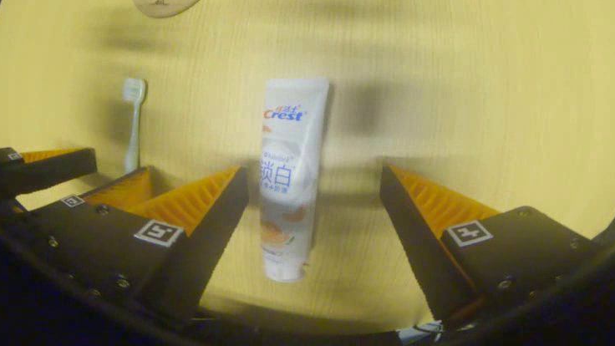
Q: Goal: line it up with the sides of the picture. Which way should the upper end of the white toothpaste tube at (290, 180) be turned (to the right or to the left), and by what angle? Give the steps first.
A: Ends: upper (297, 76); lower (284, 281)
Result: turn it 4° left
